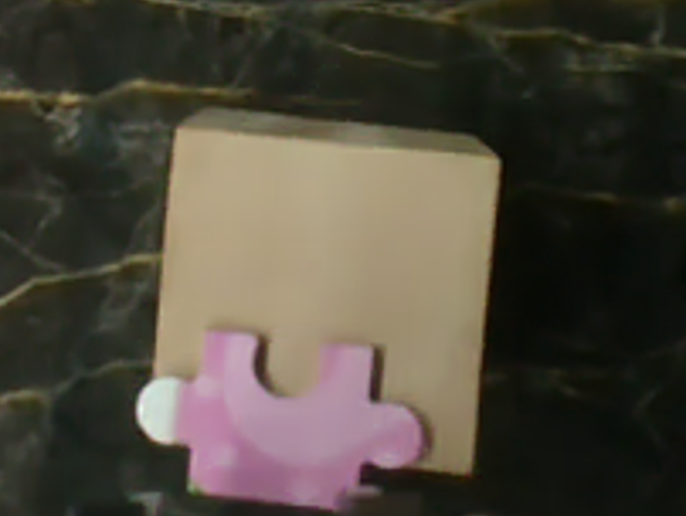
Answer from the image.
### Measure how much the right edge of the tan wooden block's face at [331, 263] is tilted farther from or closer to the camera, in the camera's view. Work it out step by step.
Normal (right, down, forward): x=-0.01, y=0.14, z=-0.99
Result: 1 degree closer to the camera

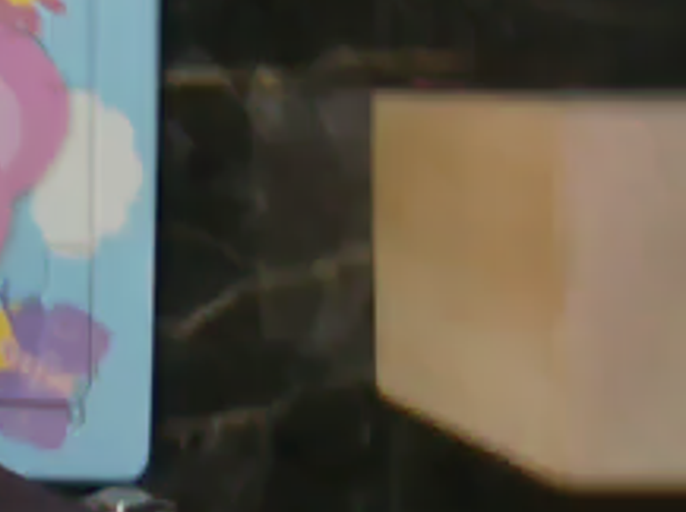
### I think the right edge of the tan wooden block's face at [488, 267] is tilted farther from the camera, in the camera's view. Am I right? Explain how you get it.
Normal (right, down, forward): x=-0.90, y=0.06, z=-0.43
Result: no

